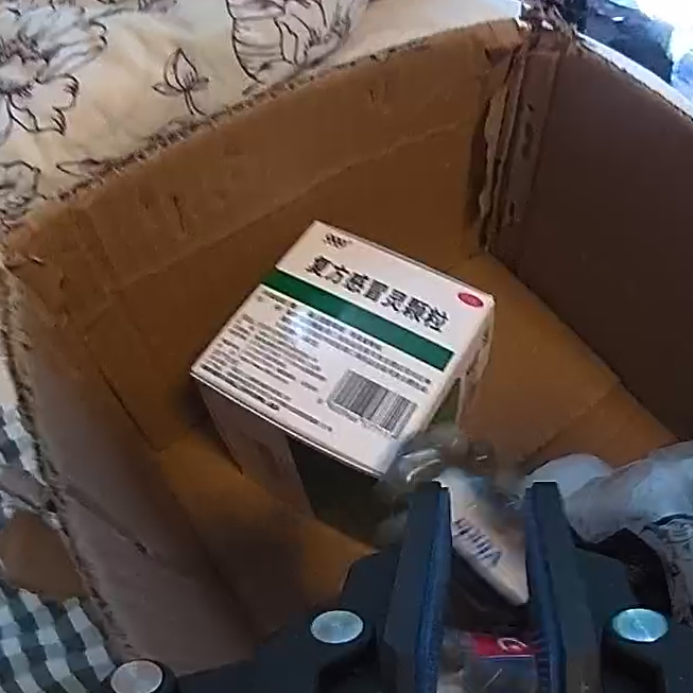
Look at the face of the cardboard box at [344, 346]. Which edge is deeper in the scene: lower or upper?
Upper
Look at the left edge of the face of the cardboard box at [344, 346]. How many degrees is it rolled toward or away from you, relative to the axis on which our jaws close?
6° toward
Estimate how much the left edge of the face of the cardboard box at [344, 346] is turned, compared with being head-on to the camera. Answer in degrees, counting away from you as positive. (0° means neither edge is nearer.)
5
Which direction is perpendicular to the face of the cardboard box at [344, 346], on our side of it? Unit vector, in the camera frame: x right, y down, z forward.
x=-0.06, y=-0.53, z=-0.85
